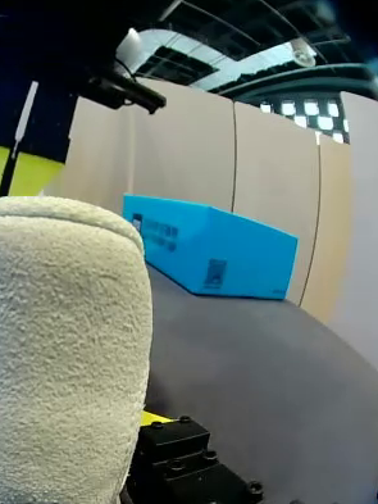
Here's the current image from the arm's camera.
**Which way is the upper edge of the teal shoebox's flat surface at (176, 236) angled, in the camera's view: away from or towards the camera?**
Away

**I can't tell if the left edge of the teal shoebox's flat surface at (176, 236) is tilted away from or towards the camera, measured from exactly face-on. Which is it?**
Away

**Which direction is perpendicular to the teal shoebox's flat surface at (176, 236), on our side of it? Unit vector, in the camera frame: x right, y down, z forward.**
x=-0.79, y=-0.10, z=-0.61

